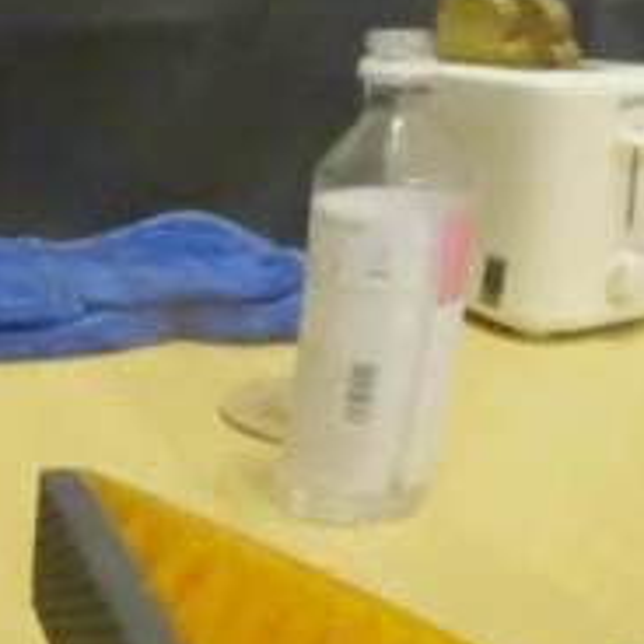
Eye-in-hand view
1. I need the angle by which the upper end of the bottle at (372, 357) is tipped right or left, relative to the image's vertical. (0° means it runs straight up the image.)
Right by 8 degrees
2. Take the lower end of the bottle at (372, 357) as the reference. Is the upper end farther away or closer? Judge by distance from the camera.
Closer
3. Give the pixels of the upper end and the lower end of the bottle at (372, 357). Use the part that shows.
(388, 186) and (342, 527)
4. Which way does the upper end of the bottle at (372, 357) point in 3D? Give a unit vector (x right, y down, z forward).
(0.06, -0.95, -0.30)
